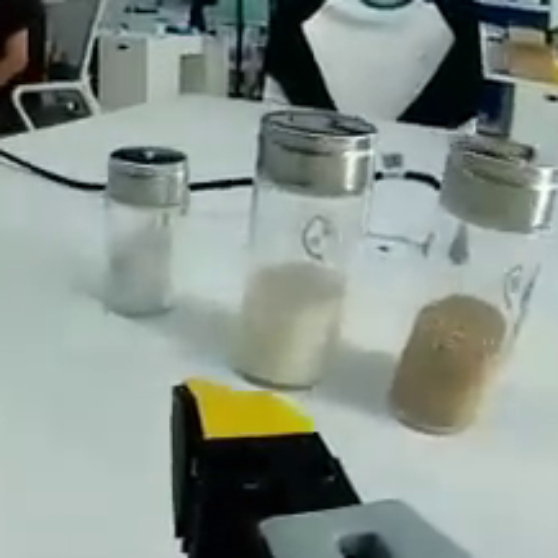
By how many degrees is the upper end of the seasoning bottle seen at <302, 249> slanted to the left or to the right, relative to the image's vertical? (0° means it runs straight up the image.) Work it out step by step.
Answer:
Ends: upper <320, 110>; lower <272, 385>
Result: 10° to the right
